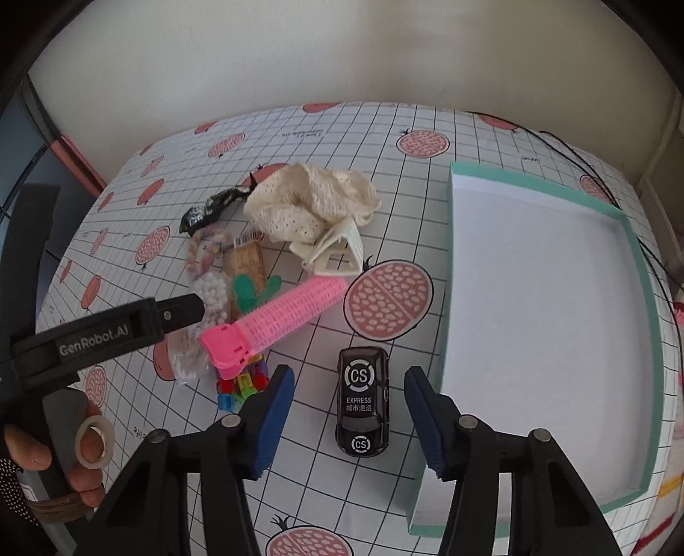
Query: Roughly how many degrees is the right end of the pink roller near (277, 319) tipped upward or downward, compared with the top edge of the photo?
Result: 33 degrees upward
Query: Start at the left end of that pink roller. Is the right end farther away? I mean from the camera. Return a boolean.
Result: true
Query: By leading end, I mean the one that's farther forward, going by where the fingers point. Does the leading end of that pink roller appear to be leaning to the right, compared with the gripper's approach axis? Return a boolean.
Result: true
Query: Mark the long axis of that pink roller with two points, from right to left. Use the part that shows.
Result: (343, 276) and (211, 362)
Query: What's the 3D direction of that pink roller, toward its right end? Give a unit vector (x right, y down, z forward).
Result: (0.71, -0.44, 0.55)
